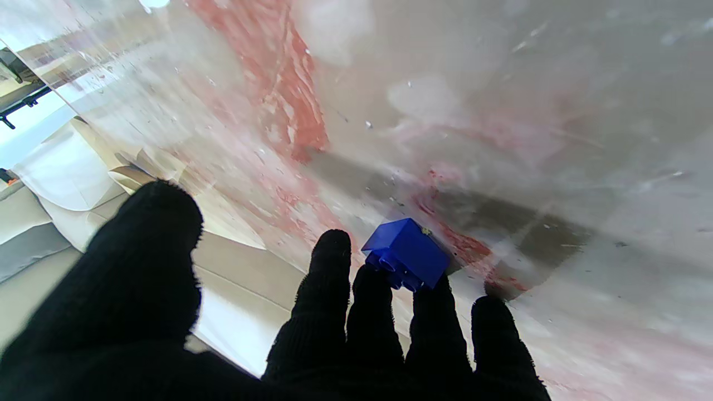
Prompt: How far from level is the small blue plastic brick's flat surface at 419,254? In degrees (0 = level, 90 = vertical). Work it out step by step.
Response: Normal (right, down, forward): x=0.56, y=-0.33, z=-0.76
Up: x=-0.56, y=0.70, z=-0.45
Result: 79°.

